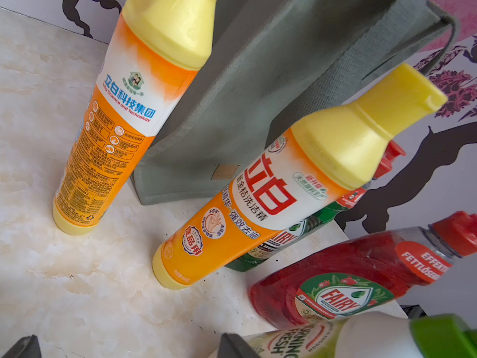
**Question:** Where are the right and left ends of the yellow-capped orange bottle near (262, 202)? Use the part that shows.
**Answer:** (429, 81) and (157, 278)

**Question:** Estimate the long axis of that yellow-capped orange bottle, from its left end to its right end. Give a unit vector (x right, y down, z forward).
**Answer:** (0.69, -0.61, -0.38)

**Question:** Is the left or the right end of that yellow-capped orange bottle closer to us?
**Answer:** right

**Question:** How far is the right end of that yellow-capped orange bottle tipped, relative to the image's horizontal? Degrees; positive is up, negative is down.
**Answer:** 36

